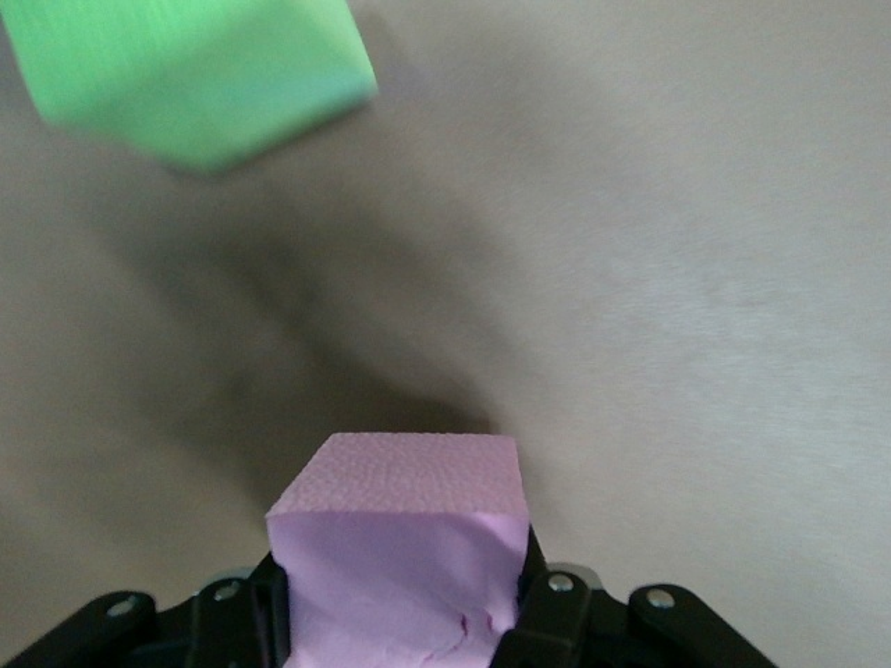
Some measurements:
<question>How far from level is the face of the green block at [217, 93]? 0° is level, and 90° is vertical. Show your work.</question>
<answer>Normal (right, down, forward): (0.41, 0.90, 0.12)
Up: (-0.13, 0.10, -0.99)
Result: 85°</answer>
